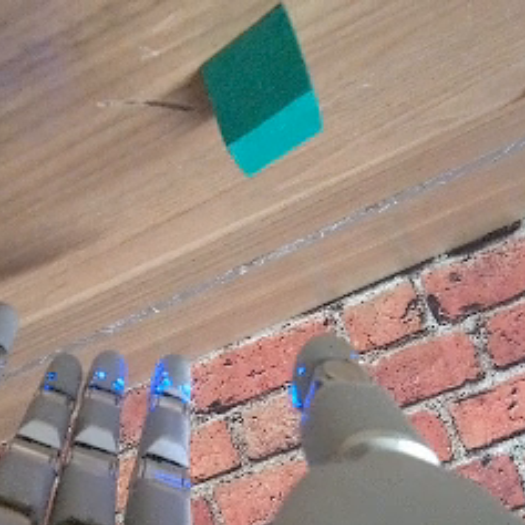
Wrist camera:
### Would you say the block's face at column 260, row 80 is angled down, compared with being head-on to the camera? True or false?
false

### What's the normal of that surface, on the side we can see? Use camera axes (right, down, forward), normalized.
[-0.13, -0.16, -0.98]

